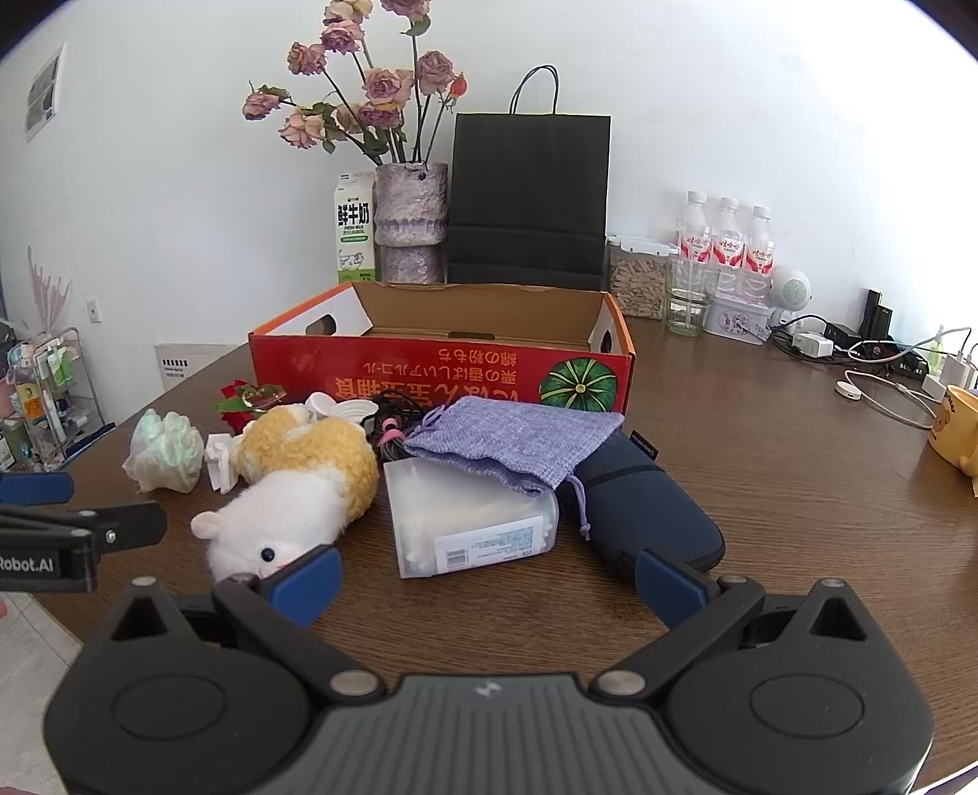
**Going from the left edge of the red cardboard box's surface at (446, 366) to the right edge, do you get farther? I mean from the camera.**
No.

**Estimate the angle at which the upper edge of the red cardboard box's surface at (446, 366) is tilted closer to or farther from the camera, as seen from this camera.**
24 deg closer to the camera.

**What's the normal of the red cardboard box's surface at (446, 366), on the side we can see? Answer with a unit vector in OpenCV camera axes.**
x=-0.16, y=0.45, z=-0.88

